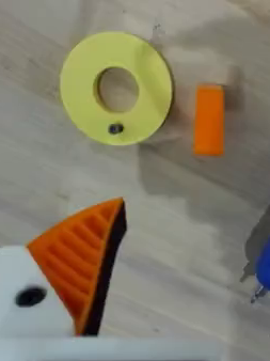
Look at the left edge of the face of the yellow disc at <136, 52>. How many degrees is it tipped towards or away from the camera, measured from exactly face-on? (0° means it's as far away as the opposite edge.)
8° away from the camera.

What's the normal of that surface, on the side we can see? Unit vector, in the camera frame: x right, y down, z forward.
x=-0.15, y=0.30, z=-0.94

